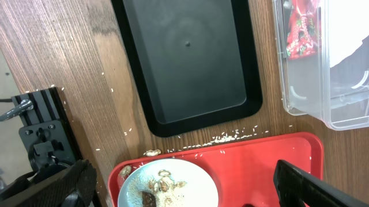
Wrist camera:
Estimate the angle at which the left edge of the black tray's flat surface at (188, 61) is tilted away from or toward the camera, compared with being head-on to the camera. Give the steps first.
Normal (right, down, forward): x=0.08, y=0.20, z=-0.98
Result: Toward by 6°.

